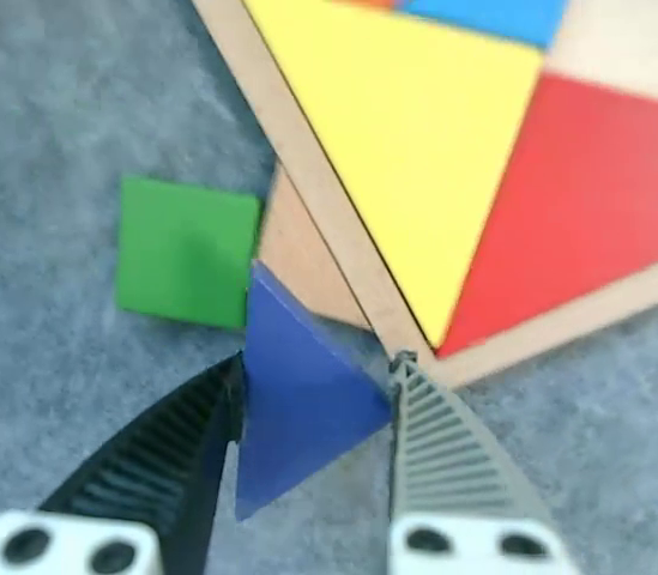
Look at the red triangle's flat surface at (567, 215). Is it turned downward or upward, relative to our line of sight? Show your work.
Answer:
Normal (right, down, forward): (-0.04, 0.27, -0.96)
Result: down
